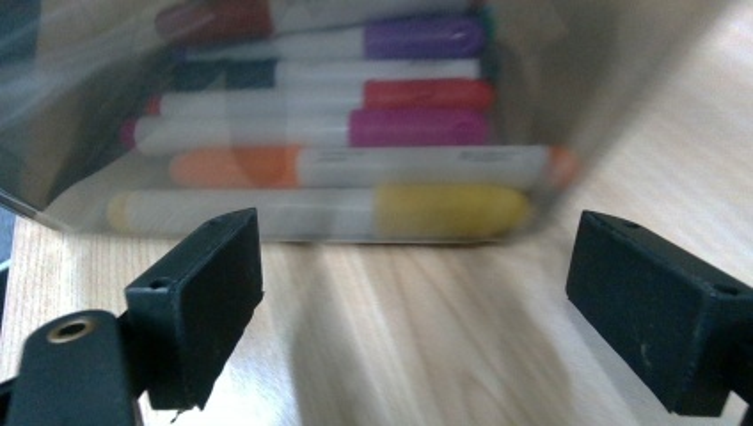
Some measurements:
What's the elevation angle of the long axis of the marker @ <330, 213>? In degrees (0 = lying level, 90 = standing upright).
2 degrees
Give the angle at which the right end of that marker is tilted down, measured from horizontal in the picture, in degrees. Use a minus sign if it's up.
1
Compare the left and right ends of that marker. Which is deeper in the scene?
left
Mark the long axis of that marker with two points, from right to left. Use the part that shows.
<528, 214> and <109, 211>
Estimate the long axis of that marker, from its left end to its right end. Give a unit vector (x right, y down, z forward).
(0.99, 0.01, -0.13)
